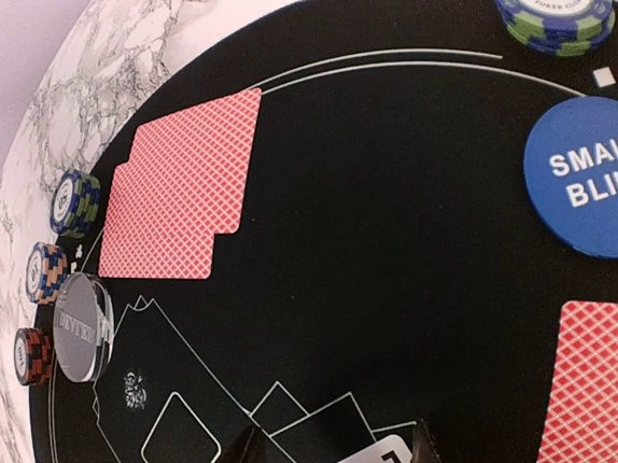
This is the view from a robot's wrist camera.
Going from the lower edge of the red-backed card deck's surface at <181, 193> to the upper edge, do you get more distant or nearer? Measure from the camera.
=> more distant
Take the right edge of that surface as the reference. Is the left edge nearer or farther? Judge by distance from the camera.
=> farther
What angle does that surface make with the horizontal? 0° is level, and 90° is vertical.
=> 1 degree
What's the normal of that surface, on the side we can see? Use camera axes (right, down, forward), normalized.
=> (-0.47, -0.22, -0.85)
